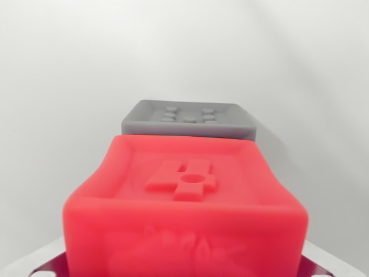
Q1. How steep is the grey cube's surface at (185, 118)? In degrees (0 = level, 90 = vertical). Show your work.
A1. Normal (right, down, forward): (0.05, -0.95, -0.30)
Up: (-0.01, 0.28, -0.96)
Result: 89°

